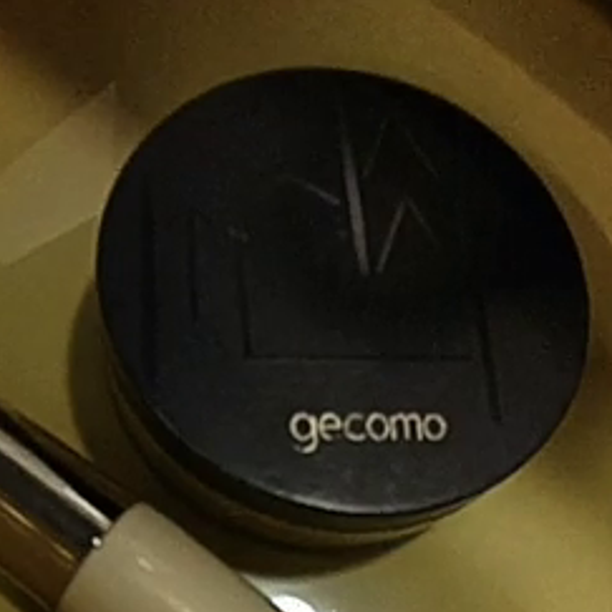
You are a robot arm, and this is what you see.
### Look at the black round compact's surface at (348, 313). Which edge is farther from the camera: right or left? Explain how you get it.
Normal (right, down, forward): [0.14, -0.42, -0.90]
Result: right

